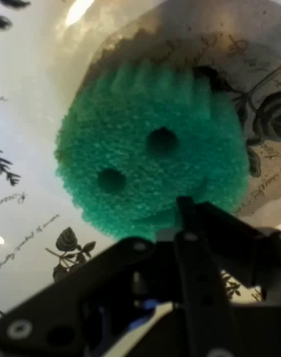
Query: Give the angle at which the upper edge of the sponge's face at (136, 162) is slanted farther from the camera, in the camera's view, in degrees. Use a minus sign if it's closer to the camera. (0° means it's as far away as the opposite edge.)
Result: -24
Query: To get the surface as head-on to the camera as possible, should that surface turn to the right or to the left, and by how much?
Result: turn it 7° right
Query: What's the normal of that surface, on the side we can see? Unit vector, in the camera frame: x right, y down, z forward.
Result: (-0.10, 0.44, -0.89)
